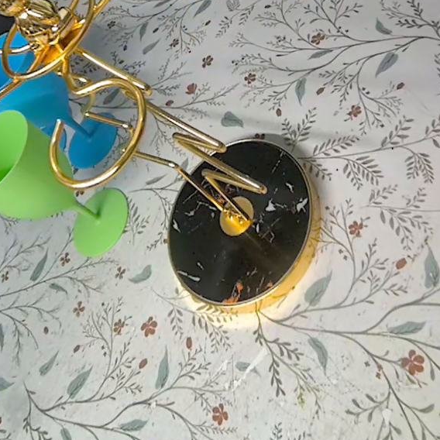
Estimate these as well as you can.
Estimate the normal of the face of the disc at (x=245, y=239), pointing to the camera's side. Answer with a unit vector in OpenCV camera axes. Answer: (-0.44, -0.37, -0.81)
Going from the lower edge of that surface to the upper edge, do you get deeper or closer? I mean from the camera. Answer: deeper
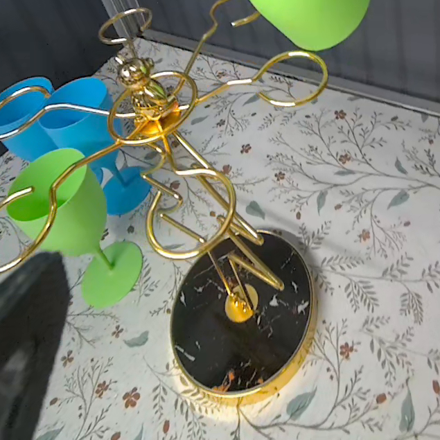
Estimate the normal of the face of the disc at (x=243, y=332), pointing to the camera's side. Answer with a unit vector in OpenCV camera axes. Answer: (-0.30, -0.55, -0.78)
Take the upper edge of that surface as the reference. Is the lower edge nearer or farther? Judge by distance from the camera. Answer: nearer
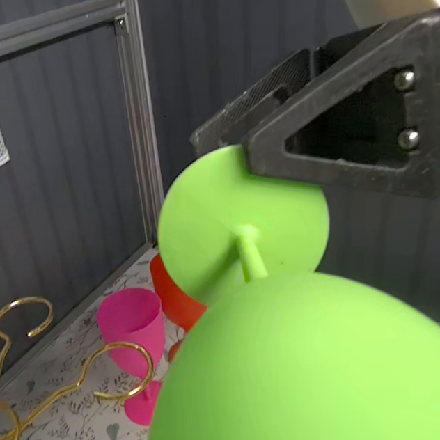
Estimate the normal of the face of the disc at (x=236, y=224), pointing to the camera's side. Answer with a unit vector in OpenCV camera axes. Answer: (0.10, 0.28, -0.96)
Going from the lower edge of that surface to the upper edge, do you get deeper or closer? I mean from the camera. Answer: closer
